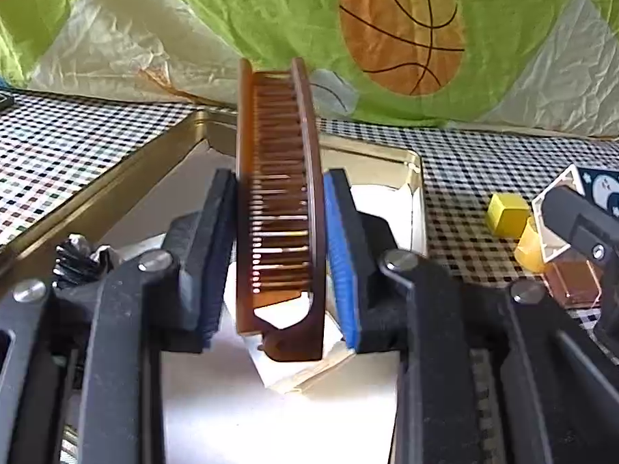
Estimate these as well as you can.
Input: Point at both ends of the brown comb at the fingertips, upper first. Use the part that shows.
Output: <278, 58> and <281, 362>
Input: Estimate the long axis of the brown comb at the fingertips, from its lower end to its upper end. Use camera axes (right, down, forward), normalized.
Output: x=-0.04, y=-0.97, z=0.23
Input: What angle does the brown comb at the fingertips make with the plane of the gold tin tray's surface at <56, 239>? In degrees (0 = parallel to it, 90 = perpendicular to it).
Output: 15 degrees.
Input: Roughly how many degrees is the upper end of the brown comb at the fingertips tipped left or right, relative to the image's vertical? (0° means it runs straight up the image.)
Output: 0 degrees.
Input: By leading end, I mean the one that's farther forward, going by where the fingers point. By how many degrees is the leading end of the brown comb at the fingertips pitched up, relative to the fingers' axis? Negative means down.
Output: 40
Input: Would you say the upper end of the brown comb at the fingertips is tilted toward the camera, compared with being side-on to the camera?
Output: No.
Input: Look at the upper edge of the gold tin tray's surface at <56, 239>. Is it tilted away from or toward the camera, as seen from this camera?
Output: Toward the camera.
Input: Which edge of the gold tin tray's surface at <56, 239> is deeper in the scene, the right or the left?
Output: The right edge.
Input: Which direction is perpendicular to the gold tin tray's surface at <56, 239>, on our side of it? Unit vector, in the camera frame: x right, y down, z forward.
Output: x=0.97, y=0.20, z=-0.11
